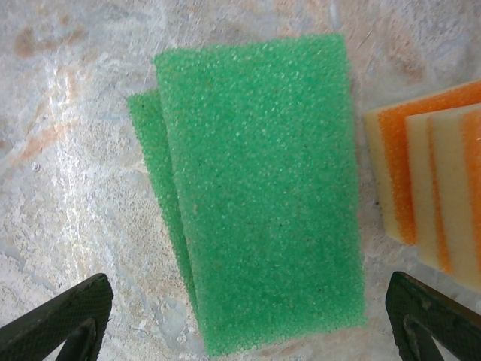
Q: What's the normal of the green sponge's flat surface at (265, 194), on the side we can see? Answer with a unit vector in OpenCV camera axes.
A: (0.11, 0.13, -0.99)
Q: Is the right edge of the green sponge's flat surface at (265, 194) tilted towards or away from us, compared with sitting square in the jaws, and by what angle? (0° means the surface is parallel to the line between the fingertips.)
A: away by 8 deg
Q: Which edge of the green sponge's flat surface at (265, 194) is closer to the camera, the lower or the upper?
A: upper
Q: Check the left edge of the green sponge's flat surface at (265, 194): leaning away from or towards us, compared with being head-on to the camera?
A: towards
